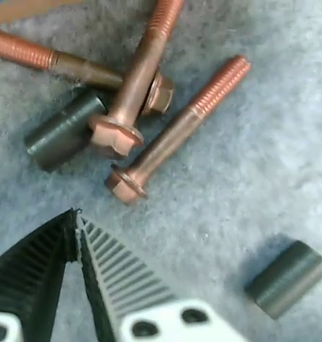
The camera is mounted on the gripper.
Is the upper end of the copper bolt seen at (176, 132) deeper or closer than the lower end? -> deeper
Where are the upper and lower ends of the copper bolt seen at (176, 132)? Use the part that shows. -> (247, 59) and (115, 195)
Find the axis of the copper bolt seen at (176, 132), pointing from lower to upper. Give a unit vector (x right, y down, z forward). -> (0.68, -0.72, 0.13)
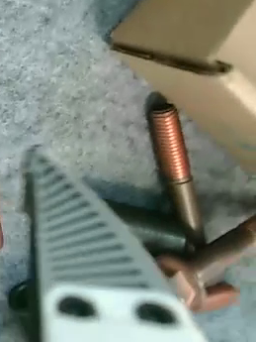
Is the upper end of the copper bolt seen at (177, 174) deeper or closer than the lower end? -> closer
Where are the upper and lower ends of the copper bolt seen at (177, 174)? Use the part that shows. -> (158, 106) and (197, 247)
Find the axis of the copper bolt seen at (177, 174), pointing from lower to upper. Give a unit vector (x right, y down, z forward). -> (-0.22, -0.88, -0.43)
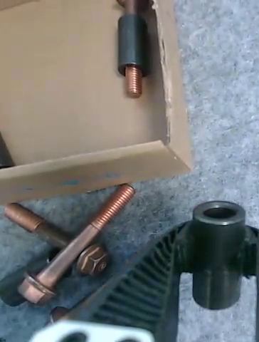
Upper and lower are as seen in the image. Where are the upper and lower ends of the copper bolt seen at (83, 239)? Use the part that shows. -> (131, 186) and (28, 300)
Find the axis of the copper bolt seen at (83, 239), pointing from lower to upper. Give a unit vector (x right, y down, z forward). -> (0.64, -0.72, 0.29)
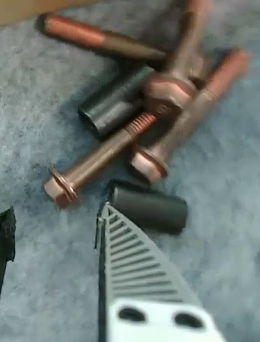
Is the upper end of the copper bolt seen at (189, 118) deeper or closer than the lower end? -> deeper
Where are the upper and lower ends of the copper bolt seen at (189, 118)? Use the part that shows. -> (245, 51) and (141, 174)
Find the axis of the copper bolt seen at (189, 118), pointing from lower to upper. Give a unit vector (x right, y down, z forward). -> (0.60, -0.74, 0.31)
